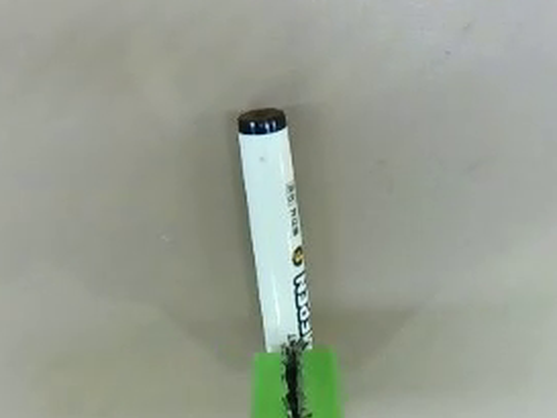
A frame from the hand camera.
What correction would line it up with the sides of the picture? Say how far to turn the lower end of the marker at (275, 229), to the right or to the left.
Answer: turn it 7 degrees to the left
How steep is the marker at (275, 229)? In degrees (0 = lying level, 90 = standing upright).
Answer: 0 degrees
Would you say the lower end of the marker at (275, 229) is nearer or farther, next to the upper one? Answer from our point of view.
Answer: farther
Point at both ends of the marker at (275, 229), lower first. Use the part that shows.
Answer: (290, 348) and (259, 109)
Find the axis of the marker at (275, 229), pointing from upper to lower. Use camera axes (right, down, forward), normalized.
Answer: [0.12, 0.92, 0.37]
